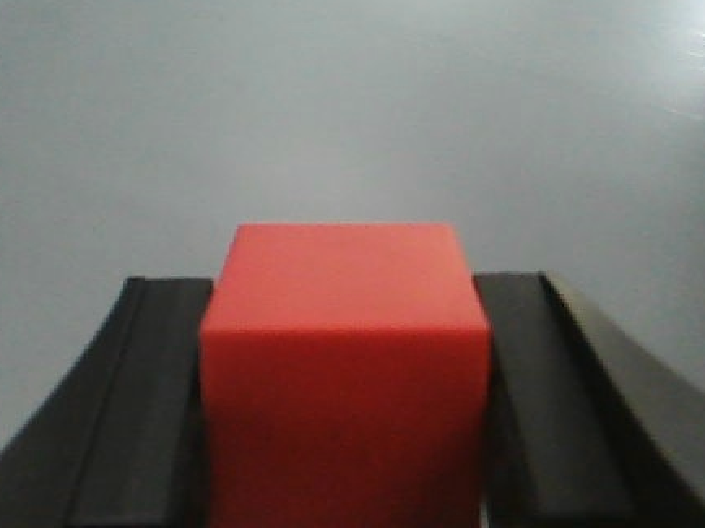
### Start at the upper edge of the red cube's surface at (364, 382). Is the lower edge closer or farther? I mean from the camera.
farther

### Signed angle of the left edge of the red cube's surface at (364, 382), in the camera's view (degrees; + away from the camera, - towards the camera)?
-8

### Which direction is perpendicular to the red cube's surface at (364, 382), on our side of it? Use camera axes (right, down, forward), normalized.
[0.10, 0.53, -0.84]

